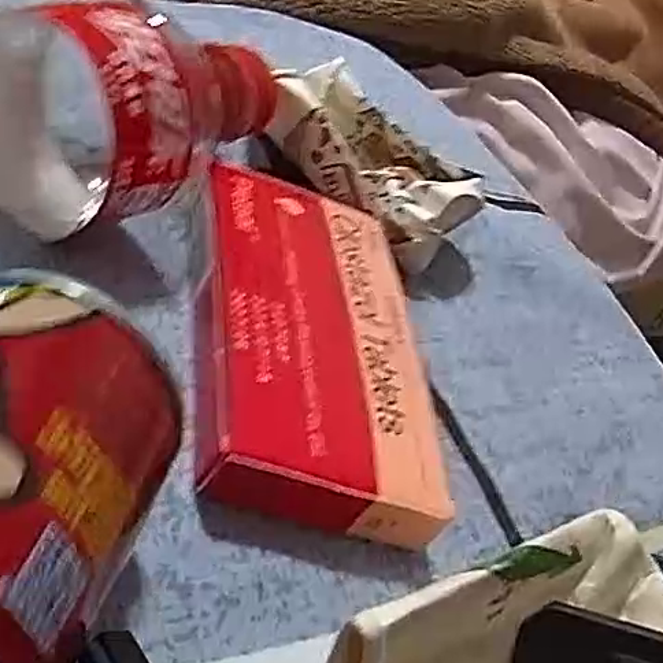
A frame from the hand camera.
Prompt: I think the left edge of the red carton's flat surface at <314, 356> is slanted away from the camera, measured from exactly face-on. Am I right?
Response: Nope.

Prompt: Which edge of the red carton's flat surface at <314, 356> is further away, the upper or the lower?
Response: Upper.

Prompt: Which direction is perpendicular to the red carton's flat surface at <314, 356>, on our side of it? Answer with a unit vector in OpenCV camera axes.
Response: [0.46, -0.69, -0.56]

